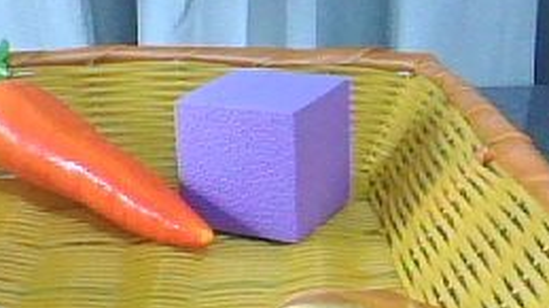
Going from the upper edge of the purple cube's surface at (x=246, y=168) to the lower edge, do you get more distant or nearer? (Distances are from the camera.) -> More distant
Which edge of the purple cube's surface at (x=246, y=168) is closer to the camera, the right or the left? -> Right
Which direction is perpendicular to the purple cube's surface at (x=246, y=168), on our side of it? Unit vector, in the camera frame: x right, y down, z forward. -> x=-0.41, y=0.30, z=-0.86
